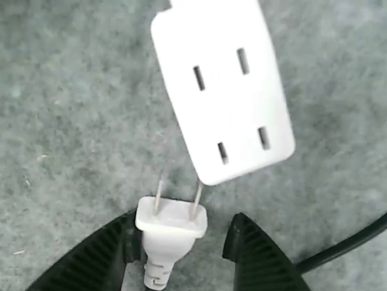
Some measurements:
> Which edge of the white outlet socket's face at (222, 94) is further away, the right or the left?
Right
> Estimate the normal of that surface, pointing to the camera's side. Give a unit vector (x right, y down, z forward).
x=0.12, y=0.26, z=-0.96
